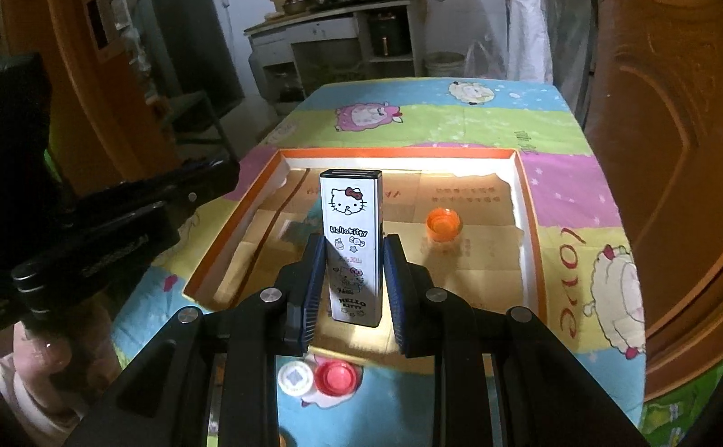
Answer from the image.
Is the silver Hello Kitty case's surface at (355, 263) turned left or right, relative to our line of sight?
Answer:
left
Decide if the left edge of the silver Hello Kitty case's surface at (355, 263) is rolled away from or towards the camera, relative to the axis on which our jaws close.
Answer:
away from the camera
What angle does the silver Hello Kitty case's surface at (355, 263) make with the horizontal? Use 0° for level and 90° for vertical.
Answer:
54°
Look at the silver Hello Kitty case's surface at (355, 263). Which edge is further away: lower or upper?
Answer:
the lower edge
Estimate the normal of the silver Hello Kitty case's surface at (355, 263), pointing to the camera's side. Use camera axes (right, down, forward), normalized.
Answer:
x=-0.28, y=0.23, z=-0.93
